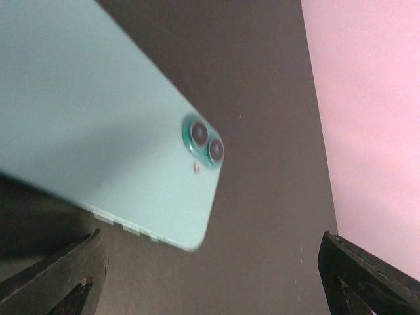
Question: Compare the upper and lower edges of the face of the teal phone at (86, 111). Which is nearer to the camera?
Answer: lower

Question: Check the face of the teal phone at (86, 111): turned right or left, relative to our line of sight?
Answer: right

